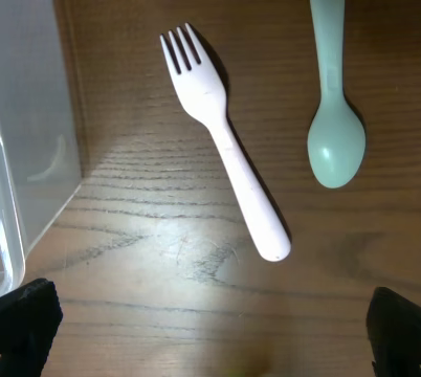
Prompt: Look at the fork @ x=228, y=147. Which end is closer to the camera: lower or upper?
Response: Upper.

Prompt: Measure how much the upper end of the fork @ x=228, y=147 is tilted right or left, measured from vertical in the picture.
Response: 25 degrees left.

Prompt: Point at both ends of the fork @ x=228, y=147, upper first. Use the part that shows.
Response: x=172, y=29 and x=280, y=260

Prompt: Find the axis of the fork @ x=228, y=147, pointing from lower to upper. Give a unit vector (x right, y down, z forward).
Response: (-0.42, -0.83, -0.37)

